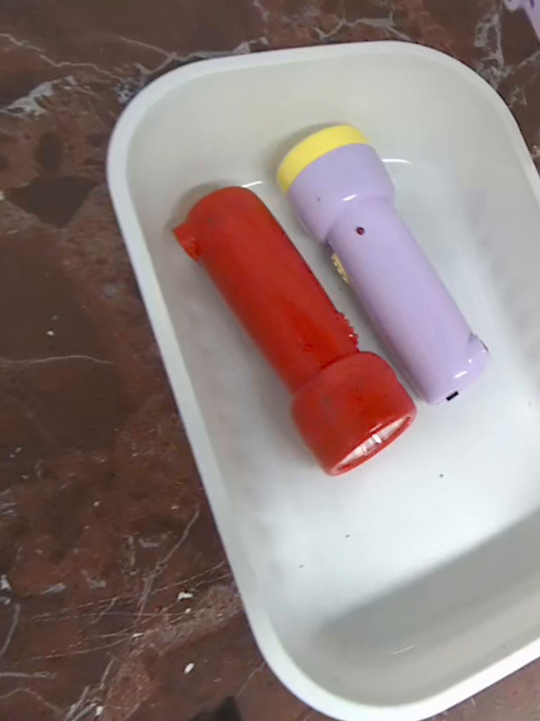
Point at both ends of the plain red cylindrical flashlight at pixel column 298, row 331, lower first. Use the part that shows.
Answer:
column 376, row 453 and column 209, row 193
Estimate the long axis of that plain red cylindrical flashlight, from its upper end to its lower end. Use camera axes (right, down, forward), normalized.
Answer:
(0.49, 0.79, -0.38)
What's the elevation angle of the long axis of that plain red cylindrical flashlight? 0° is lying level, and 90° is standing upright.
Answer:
6 degrees
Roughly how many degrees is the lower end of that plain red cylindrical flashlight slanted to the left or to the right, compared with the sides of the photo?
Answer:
33 degrees right
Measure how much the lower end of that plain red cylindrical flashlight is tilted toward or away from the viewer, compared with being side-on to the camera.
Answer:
24 degrees toward
